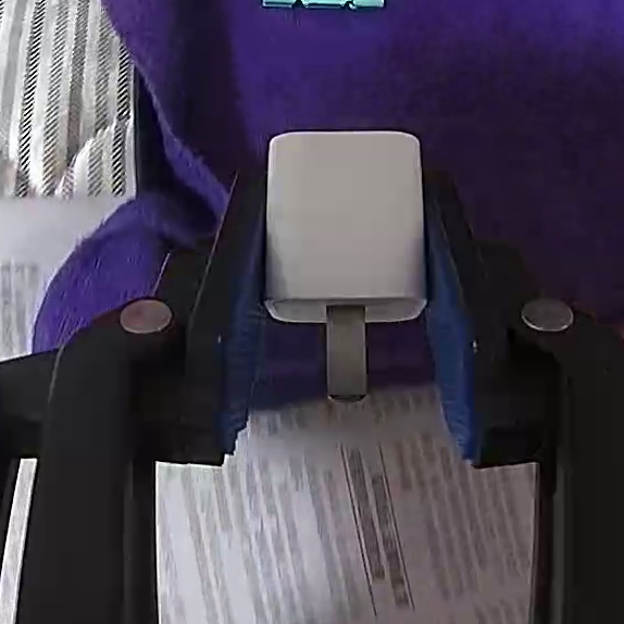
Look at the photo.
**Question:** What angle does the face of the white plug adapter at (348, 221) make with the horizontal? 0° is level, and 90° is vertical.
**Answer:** 11 deg.

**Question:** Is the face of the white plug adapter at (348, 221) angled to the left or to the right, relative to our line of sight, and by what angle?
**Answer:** 3 deg right.

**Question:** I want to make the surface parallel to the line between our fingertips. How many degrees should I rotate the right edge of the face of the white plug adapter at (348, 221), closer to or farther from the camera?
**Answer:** Turn it 2 deg closer to the camera.

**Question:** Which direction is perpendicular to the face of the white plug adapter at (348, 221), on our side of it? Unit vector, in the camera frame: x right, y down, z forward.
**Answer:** (0.00, -0.05, -1.00)

